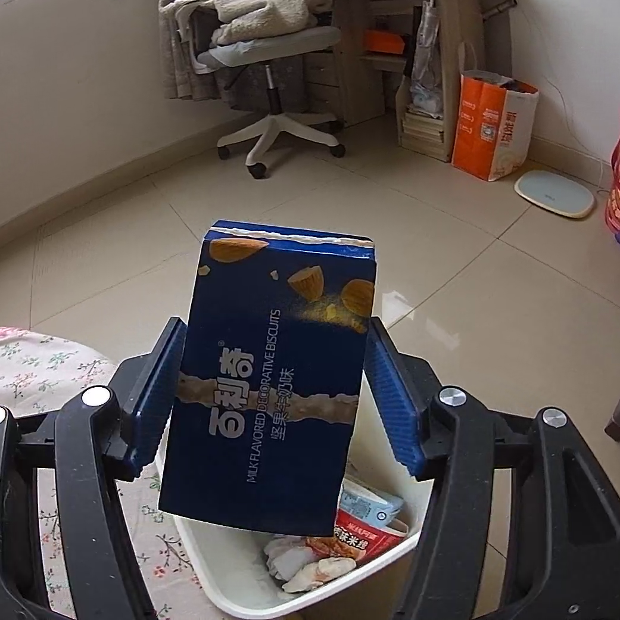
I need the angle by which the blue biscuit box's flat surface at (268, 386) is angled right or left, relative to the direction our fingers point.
Left by 1°
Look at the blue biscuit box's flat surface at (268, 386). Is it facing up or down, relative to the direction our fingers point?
Up
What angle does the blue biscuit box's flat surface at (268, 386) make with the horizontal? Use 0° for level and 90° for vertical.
40°
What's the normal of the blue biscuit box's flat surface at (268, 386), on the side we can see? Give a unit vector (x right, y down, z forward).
x=0.08, y=-0.08, z=-0.99
